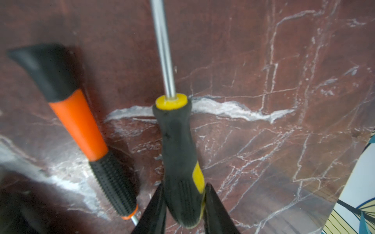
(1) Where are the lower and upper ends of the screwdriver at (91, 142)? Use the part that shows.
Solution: (137, 223) and (35, 44)
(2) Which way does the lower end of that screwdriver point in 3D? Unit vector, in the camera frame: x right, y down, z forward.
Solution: [0.20, 0.88, 0.42]
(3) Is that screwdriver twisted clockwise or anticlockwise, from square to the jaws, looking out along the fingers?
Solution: Anticlockwise
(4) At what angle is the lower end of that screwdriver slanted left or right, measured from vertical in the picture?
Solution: 30° right
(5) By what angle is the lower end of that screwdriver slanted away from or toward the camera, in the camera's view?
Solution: 28° away from the camera
